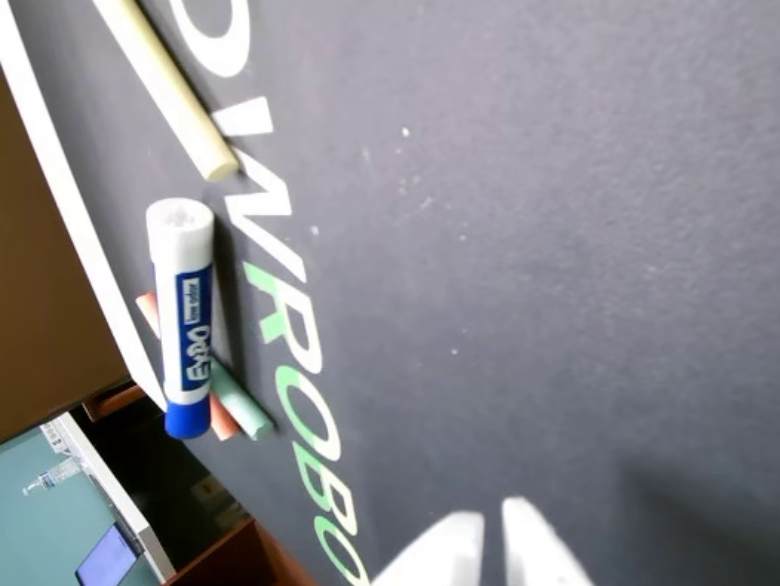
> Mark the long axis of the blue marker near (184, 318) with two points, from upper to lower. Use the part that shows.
(178, 199) and (191, 437)
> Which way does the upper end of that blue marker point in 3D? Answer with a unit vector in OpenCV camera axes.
x=0.20, y=-0.72, z=-0.67
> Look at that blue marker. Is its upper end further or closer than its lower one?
Closer
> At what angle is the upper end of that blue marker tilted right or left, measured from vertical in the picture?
Left by 3°
